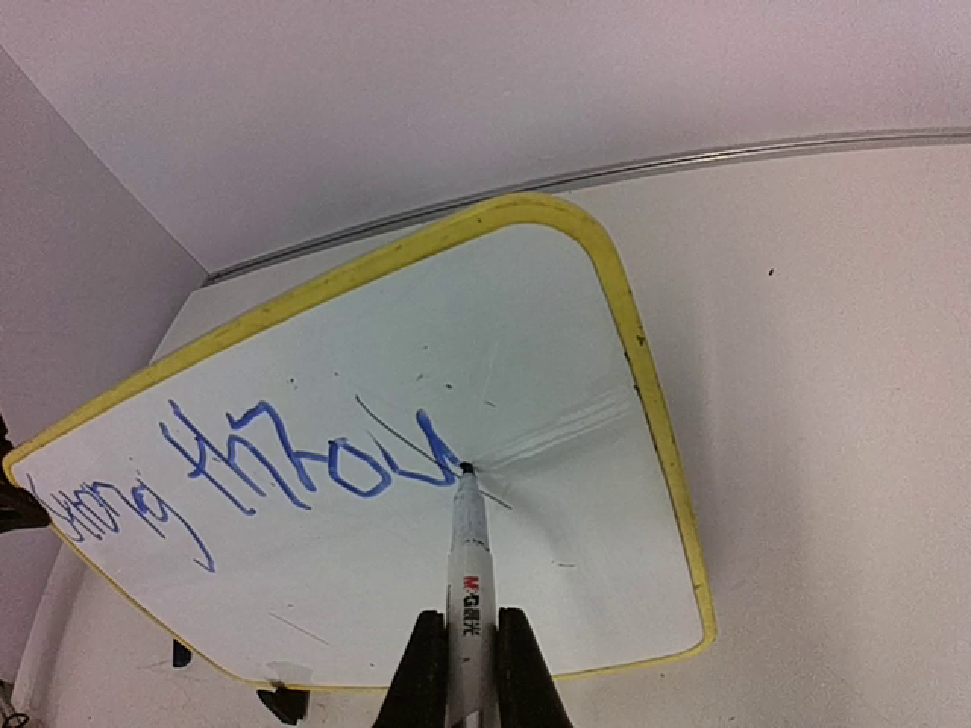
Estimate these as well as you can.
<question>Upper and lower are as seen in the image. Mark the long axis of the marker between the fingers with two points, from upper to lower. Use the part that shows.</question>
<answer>[468, 463] and [473, 727]</answer>
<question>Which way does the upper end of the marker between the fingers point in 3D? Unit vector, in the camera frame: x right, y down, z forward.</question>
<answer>x=-0.04, y=-0.31, z=0.95</answer>
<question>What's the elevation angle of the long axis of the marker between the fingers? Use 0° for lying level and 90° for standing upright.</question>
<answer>29 deg</answer>
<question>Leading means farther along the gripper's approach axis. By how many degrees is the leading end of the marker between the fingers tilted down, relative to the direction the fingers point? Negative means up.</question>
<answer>8</answer>
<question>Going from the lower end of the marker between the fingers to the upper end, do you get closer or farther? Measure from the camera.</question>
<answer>Farther</answer>
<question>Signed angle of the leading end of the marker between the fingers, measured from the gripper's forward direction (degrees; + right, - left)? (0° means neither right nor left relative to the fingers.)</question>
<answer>-1</answer>
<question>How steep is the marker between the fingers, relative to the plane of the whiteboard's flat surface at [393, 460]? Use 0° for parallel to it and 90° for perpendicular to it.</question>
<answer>73 deg</answer>
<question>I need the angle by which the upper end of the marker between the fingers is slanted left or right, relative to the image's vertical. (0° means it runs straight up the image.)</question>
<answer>1 deg left</answer>
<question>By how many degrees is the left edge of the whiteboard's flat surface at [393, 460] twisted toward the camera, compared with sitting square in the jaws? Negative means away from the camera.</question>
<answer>-6</answer>
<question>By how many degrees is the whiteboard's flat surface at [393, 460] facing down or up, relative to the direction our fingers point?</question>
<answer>7 deg down</answer>
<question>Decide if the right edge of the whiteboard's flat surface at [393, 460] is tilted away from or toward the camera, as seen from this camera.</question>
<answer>Toward the camera</answer>
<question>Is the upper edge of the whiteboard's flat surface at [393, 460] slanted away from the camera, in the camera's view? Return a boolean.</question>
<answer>False</answer>
